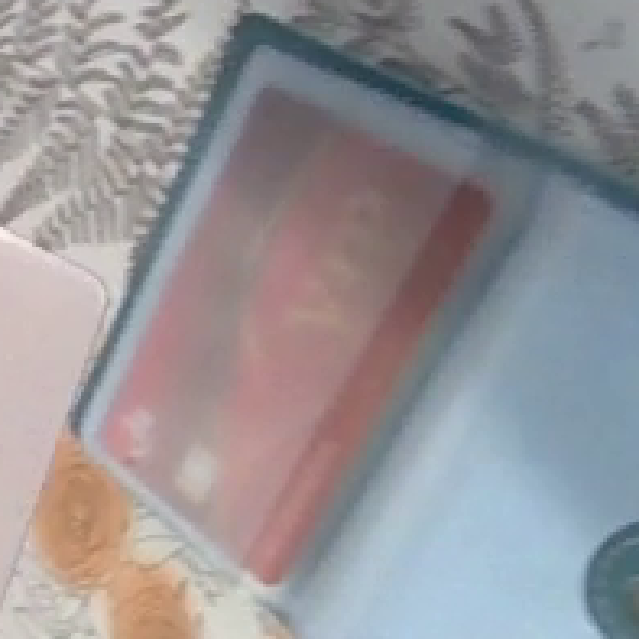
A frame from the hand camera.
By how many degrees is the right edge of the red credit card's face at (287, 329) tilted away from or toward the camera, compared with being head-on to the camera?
Toward by 37 deg.
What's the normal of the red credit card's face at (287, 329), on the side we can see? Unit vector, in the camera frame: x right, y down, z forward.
(-0.59, -0.05, -0.80)
